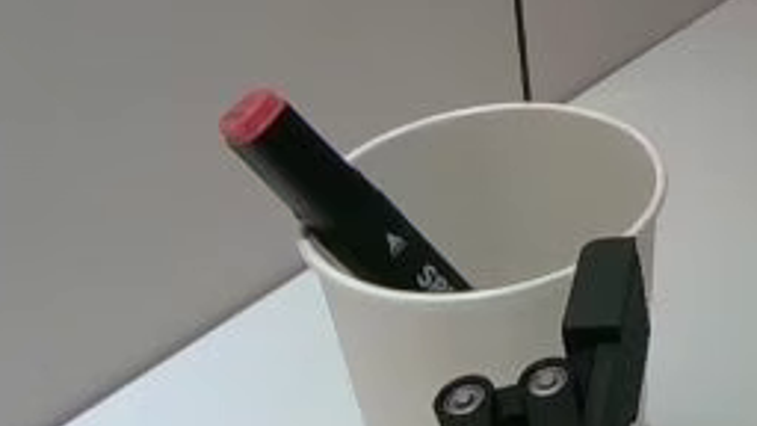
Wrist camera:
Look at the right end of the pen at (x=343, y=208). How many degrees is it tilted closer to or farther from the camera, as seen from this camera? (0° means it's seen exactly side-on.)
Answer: 24 degrees farther
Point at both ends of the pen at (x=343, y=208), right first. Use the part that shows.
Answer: (x=450, y=307) and (x=234, y=107)
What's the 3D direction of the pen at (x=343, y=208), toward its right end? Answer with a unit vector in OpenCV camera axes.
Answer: [0.65, 0.63, 0.42]
